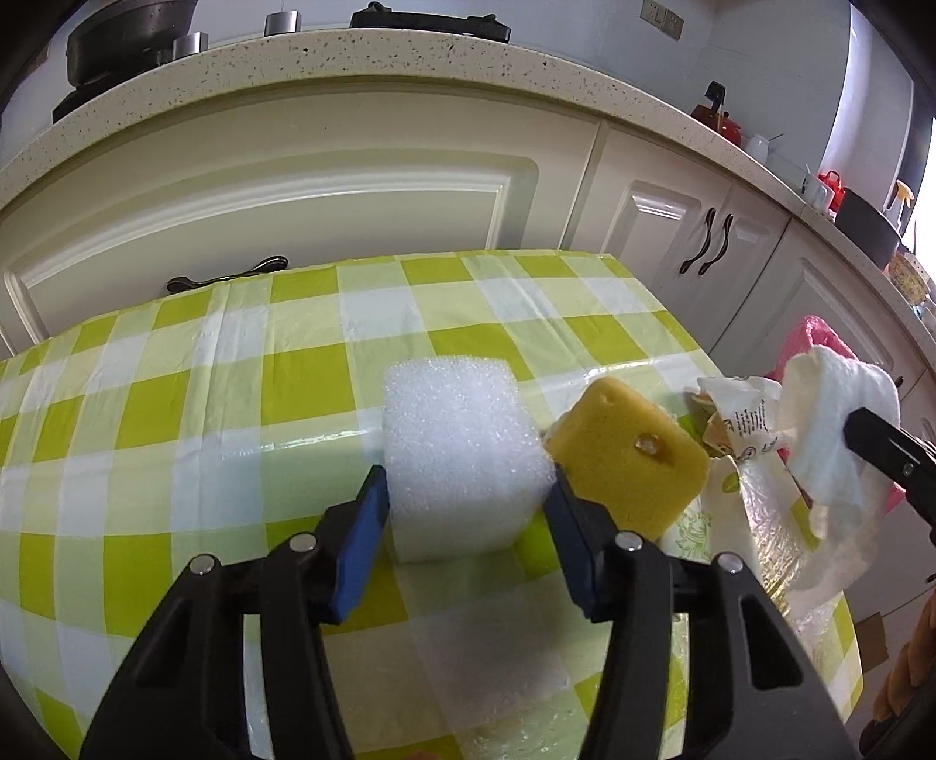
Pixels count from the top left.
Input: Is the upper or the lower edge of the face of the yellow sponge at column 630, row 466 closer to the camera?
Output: upper
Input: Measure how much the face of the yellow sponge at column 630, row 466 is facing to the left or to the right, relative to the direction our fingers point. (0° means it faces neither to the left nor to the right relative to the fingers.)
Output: left by 16 degrees
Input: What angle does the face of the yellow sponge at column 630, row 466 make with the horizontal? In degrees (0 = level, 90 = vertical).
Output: 55 degrees
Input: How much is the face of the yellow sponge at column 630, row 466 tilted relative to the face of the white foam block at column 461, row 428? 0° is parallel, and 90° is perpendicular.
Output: 55 degrees
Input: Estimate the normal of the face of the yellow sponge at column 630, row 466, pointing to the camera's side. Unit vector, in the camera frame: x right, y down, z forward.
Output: [-0.26, 0.14, -0.95]
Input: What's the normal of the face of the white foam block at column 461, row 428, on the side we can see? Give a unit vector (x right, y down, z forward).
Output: [0.09, -0.69, -0.72]
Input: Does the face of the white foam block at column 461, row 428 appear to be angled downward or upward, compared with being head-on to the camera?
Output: up
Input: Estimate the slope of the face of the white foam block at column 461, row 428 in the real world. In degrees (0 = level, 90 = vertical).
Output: 4 degrees
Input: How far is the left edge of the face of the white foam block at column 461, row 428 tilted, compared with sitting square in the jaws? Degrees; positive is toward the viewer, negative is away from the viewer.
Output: 4
